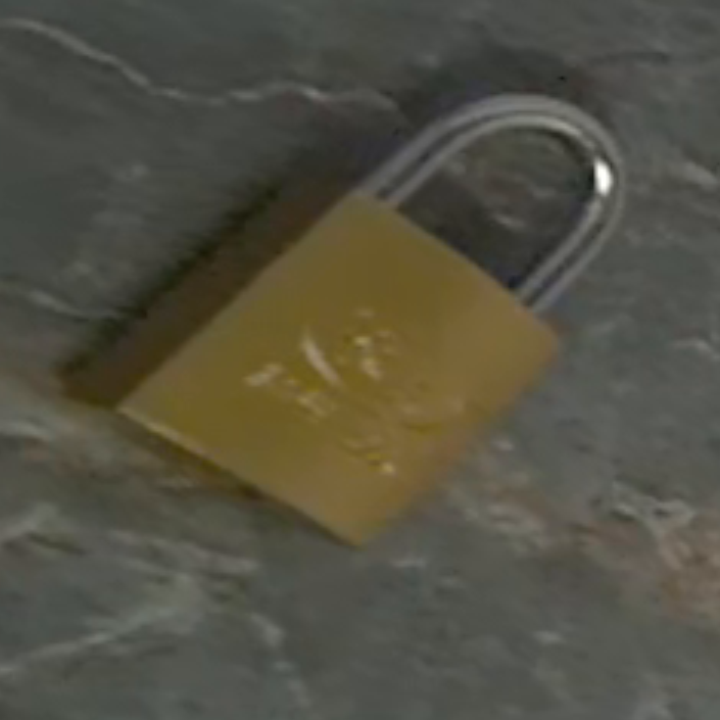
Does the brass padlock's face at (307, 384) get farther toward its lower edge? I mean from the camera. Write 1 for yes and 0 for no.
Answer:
1
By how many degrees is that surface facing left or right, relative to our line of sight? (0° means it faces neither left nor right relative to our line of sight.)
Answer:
28° right
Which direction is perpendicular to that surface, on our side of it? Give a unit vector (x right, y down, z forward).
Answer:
x=0.46, y=0.18, z=-0.87
